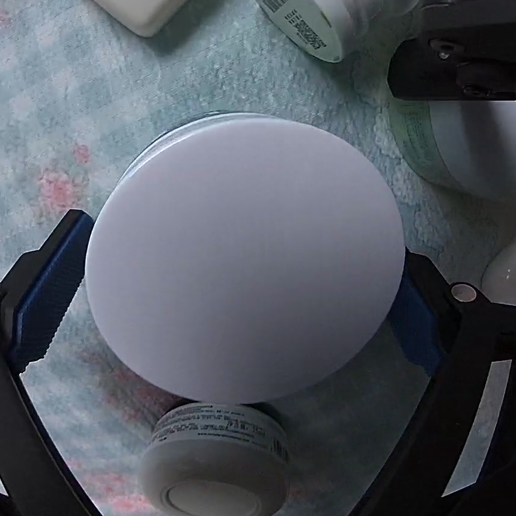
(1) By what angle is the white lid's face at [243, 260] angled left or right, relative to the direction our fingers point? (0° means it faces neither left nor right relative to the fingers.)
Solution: right by 5 deg
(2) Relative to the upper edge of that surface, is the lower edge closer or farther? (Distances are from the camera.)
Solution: farther
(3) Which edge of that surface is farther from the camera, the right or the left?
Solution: right
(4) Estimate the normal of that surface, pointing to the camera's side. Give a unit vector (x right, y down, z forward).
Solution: (0.17, 0.38, -0.91)
